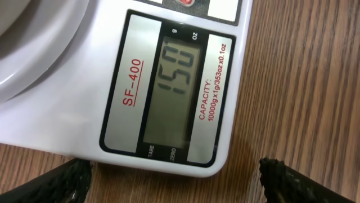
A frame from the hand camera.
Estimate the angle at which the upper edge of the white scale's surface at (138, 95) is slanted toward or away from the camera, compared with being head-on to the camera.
away by 5 degrees
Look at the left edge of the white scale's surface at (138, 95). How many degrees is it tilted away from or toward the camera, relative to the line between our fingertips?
toward by 6 degrees
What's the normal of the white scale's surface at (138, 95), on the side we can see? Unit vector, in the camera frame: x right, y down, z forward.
x=0.11, y=-0.04, z=-0.99
